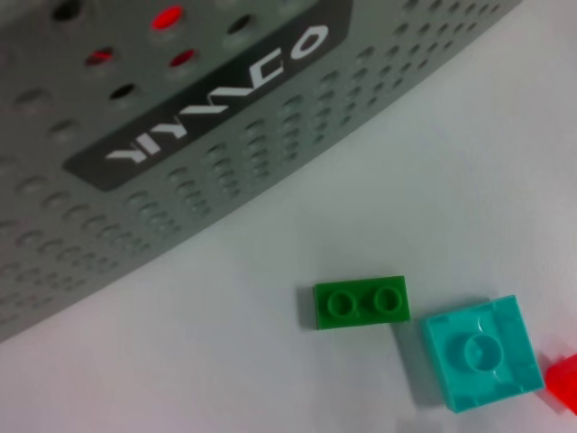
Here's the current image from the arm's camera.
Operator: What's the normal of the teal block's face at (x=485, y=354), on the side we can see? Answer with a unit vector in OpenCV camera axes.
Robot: x=-0.05, y=-0.19, z=-0.98
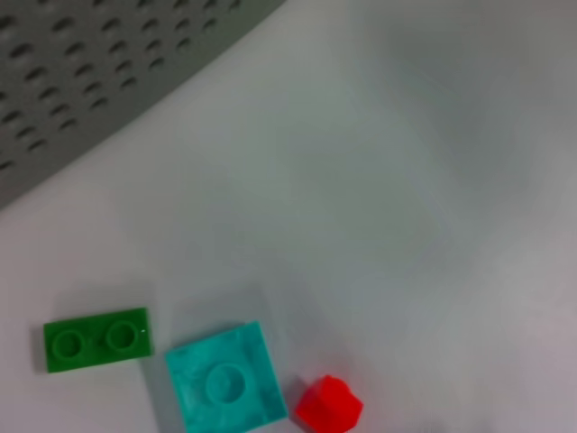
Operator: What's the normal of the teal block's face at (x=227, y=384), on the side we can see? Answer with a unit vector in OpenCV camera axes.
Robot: x=0.11, y=-0.19, z=-0.98
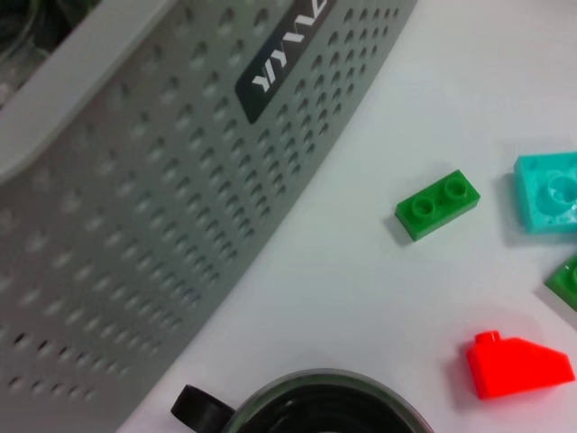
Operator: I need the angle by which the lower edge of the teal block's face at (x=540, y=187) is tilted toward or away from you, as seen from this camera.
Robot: Toward by 23 deg.
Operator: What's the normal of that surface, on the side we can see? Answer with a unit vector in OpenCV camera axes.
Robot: x=-0.15, y=-0.33, z=-0.93
